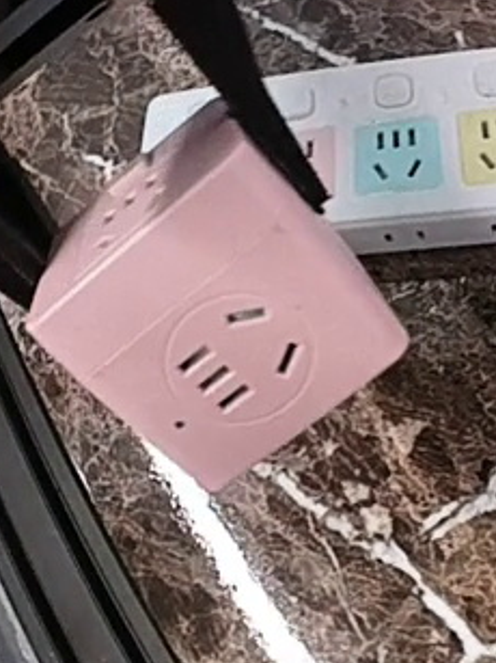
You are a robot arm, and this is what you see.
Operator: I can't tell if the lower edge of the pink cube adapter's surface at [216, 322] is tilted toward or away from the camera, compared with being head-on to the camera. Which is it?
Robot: Away.
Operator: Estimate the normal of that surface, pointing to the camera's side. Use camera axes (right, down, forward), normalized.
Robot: (0.13, 0.44, -0.89)
